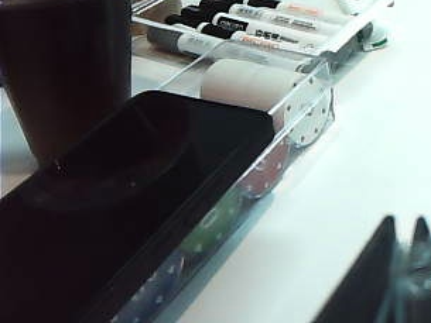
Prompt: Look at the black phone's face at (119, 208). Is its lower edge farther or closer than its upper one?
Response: Closer

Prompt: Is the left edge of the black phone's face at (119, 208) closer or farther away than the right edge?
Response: Farther away

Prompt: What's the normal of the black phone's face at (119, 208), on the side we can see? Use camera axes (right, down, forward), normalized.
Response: x=-0.20, y=-0.76, z=-0.62

